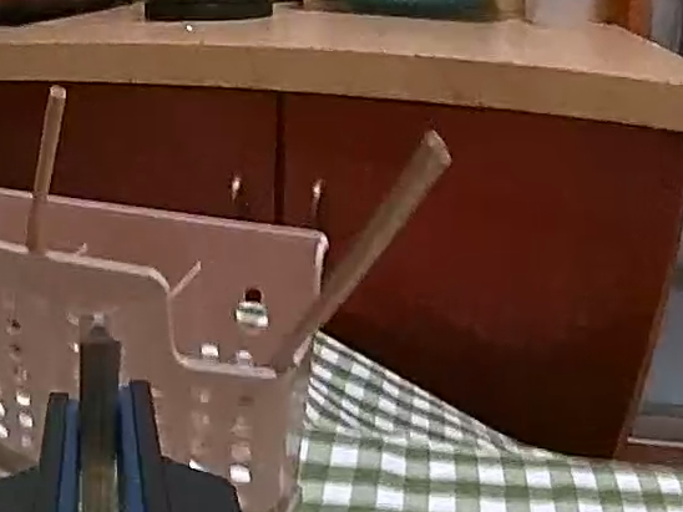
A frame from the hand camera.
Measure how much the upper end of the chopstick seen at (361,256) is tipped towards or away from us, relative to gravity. 22° towards.
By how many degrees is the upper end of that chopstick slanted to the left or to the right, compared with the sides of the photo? 37° right.
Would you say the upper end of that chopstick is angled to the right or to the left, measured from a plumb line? Right.
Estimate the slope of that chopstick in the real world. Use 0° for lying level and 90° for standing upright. 57°.
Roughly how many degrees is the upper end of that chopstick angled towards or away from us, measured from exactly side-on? 41° towards.
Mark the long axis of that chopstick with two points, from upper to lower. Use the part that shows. (446,140) and (272,370)
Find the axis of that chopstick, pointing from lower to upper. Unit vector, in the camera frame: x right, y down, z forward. [0.45, -0.61, -0.65]
